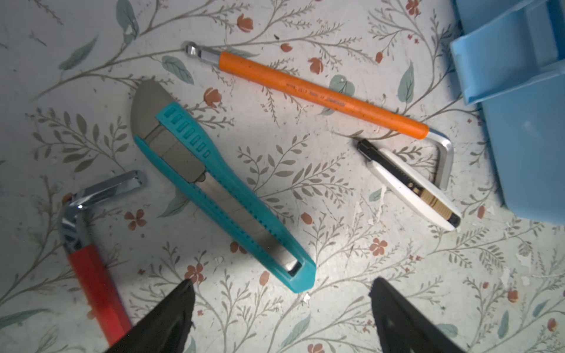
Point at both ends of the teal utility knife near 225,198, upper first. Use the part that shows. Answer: 125,94 and 311,287
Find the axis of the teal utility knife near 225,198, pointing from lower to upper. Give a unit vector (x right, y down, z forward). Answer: x=-0.67, y=-0.72, z=-0.18
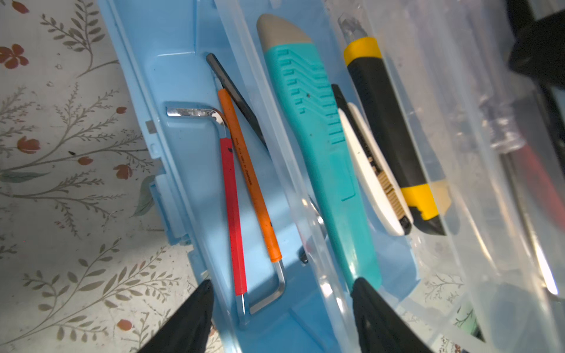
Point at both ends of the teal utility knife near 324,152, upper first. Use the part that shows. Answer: 277,6 and 368,290
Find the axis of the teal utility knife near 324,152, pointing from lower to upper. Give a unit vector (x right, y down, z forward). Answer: x=-0.33, y=-0.94, z=-0.01
